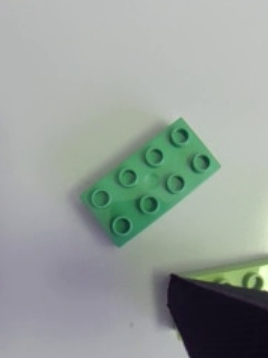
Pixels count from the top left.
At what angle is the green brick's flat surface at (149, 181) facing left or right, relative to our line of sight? Right by 4°.
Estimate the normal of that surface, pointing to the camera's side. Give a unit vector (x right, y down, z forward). (0.02, -0.15, -0.99)
